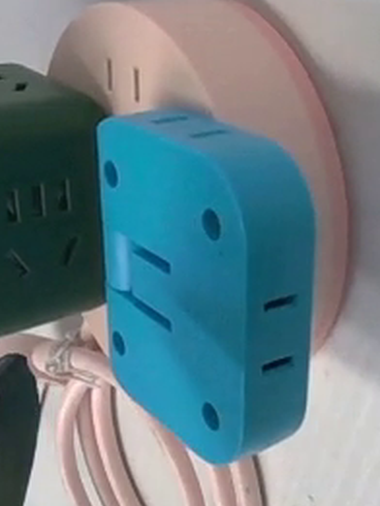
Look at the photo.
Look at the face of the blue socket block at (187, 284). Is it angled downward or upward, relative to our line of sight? Down.
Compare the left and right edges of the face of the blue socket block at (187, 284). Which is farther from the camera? Left.
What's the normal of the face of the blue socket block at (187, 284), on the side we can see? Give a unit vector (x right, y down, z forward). x=-0.82, y=0.23, z=-0.52
